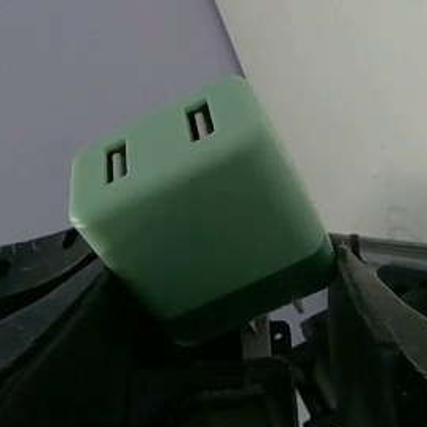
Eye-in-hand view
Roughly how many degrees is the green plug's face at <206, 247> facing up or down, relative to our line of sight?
Down by 40 deg.
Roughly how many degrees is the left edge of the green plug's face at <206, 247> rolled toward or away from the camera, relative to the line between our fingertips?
Toward by 11 deg.
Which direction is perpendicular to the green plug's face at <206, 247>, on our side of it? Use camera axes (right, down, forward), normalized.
[0.14, 0.59, -0.79]
